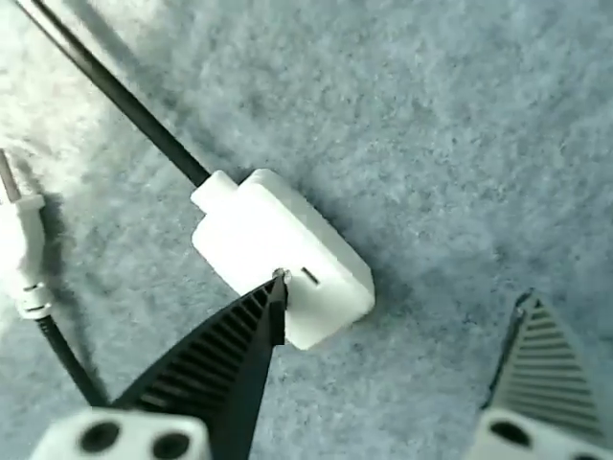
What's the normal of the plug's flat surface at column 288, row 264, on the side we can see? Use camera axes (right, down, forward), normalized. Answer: (-0.10, 0.44, -0.89)
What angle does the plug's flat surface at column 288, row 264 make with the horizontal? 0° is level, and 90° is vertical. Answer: 4°
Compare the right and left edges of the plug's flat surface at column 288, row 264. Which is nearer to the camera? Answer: right
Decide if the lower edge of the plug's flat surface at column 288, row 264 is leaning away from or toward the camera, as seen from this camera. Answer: away
